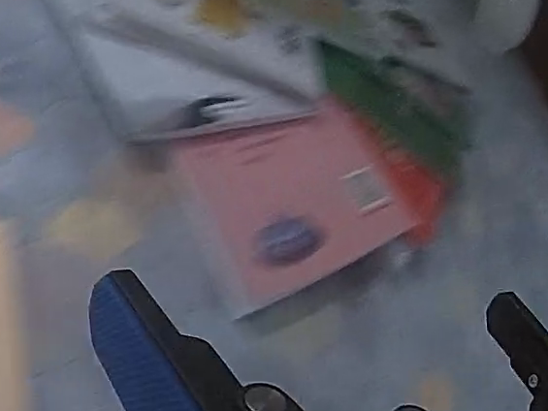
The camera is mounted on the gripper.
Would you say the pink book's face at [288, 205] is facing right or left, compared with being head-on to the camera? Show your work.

Normal (right, down, forward): (0.48, -0.50, -0.72)
Result: Right

